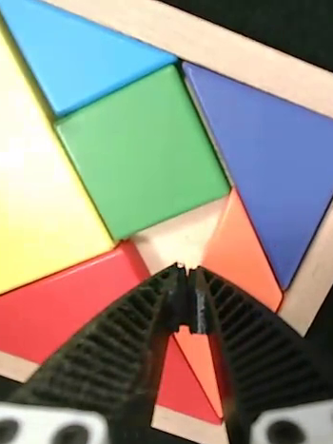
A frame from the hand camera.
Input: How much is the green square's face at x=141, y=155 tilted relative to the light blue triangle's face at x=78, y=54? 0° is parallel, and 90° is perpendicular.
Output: 1°
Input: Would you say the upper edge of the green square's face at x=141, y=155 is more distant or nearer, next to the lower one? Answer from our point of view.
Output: Nearer
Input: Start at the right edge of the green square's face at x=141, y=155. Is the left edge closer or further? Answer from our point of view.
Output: Further
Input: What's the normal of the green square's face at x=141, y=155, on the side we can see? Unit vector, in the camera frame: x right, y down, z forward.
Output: [-0.16, 0.33, -0.93]
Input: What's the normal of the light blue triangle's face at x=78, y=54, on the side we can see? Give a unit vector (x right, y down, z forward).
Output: [-0.18, 0.33, -0.93]
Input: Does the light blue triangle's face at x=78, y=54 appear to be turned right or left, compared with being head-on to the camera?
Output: Left
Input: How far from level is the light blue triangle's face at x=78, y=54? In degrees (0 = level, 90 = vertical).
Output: 2°
